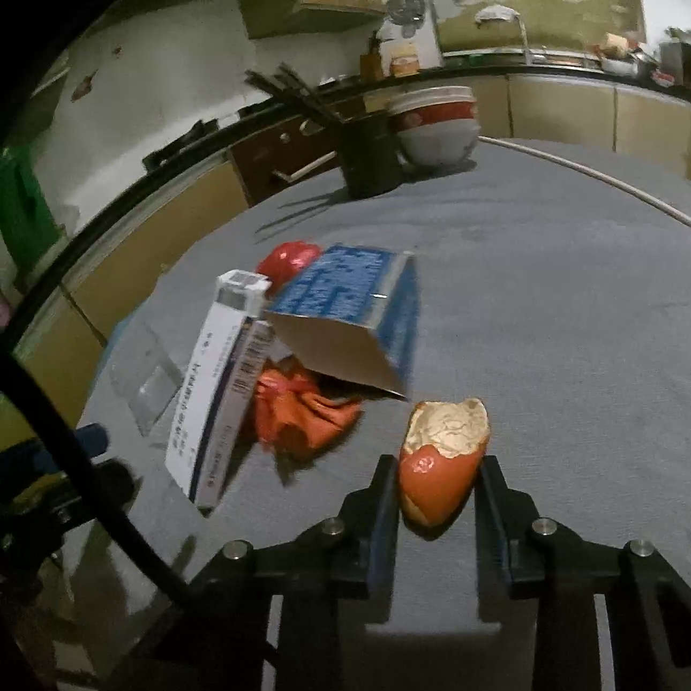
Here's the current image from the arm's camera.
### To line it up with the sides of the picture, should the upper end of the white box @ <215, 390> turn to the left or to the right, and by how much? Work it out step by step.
Ends: upper <261, 274>; lower <188, 511>
Result: turn it left by 17 degrees

